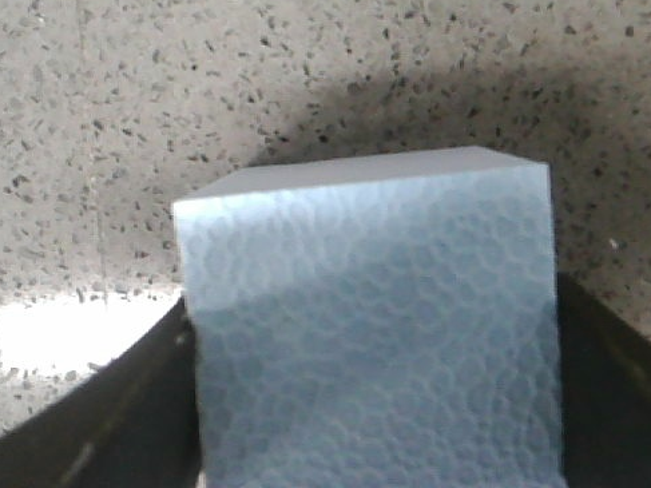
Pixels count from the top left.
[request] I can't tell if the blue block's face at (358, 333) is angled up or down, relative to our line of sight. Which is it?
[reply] Down.
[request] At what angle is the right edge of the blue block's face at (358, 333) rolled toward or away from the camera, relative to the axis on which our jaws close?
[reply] Away by 4°.
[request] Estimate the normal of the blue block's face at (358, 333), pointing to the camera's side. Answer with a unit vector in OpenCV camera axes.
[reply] [-0.02, 0.14, -0.99]
